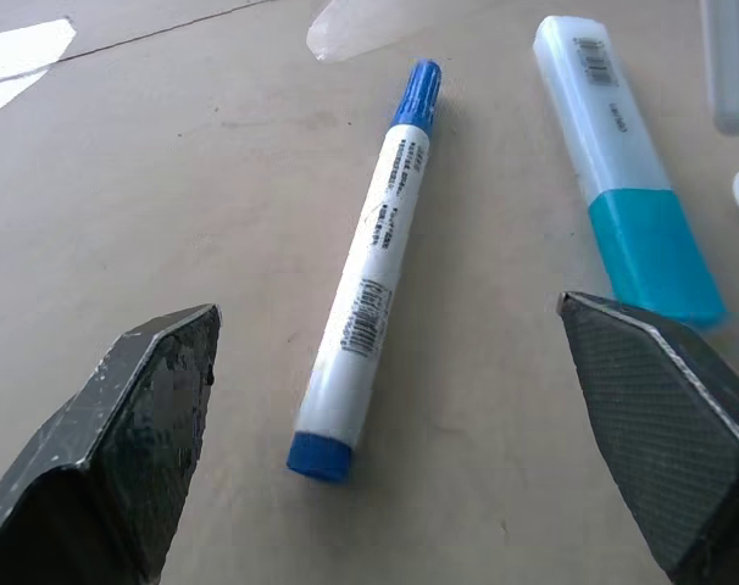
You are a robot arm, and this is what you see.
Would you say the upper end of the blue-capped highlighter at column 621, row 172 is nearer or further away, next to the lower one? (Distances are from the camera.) further away
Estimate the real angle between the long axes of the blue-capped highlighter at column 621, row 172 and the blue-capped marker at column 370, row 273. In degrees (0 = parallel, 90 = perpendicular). 15 degrees
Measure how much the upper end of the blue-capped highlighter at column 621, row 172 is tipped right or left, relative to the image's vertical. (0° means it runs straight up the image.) left by 21 degrees
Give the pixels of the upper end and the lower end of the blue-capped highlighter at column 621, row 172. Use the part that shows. column 559, row 10 and column 680, row 332
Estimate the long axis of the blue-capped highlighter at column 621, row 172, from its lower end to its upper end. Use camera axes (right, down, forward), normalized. [-0.03, -0.88, 0.48]
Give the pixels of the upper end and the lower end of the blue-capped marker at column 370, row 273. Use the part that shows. column 431, row 61 and column 311, row 477
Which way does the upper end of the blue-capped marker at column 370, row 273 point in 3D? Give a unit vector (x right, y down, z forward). [0.24, -0.84, 0.49]
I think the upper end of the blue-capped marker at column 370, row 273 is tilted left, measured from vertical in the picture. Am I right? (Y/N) N
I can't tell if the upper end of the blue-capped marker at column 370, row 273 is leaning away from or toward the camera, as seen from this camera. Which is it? away from the camera
